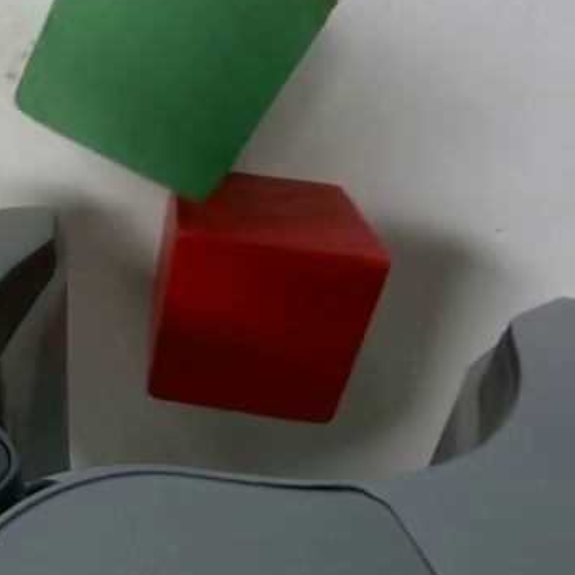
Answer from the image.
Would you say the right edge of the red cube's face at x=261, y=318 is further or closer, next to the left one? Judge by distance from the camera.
Further

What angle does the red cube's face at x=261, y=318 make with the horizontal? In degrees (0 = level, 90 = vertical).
9°

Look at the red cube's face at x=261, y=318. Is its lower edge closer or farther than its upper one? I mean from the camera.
Farther

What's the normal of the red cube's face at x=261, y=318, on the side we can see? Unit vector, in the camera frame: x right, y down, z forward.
(0.21, 0.38, -0.90)

